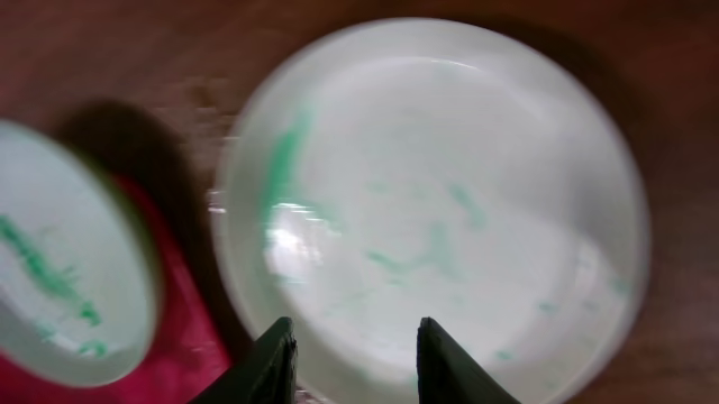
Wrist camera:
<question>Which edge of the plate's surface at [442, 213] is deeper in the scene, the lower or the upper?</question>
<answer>The lower edge</answer>
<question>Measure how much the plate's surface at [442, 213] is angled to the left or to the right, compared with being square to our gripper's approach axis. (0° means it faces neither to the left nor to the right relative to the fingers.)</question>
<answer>17° to the left</answer>
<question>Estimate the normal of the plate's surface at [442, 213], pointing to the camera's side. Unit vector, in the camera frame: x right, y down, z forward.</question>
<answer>x=-0.29, y=0.18, z=-0.94</answer>
